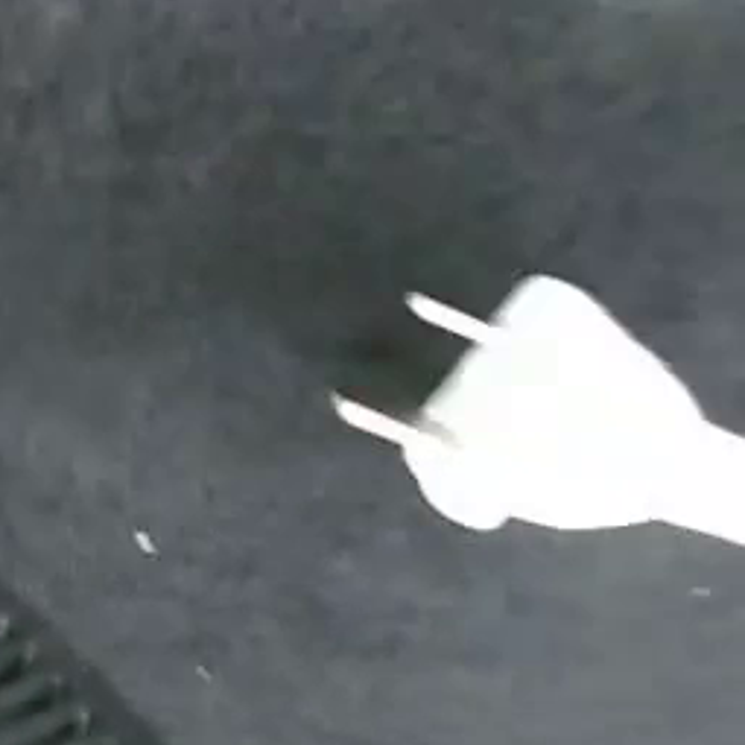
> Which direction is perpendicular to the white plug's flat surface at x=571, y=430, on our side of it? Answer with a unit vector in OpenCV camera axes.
x=0.32, y=0.53, z=-0.79
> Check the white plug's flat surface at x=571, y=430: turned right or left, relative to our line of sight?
right
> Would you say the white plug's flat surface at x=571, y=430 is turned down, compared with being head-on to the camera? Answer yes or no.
yes
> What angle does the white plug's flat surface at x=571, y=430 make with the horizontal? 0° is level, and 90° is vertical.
1°
